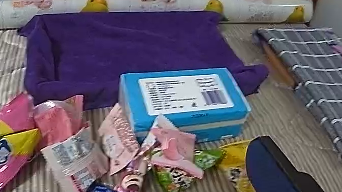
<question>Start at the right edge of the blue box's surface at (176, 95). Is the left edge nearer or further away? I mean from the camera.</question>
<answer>nearer</answer>
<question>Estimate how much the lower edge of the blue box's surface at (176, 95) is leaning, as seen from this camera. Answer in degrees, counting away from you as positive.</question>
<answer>-45</answer>
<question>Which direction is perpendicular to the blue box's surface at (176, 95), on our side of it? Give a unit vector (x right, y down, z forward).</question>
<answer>[0.16, -0.70, -0.69]</answer>
